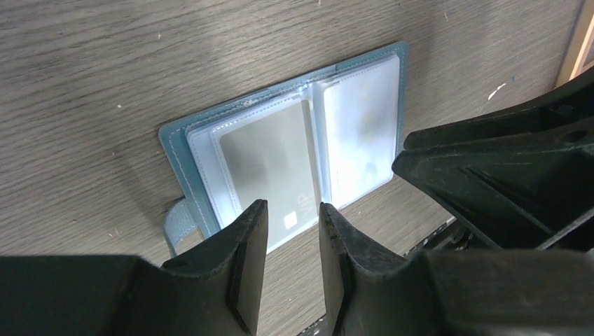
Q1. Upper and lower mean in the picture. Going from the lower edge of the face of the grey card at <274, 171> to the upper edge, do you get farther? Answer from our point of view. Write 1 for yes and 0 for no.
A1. 0

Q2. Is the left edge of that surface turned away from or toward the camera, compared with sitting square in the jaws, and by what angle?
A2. 33° toward

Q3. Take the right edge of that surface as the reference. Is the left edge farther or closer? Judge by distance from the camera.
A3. closer

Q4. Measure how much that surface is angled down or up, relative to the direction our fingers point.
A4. 19° up

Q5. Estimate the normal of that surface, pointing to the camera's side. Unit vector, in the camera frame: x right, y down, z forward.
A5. (0.55, 0.42, -0.72)

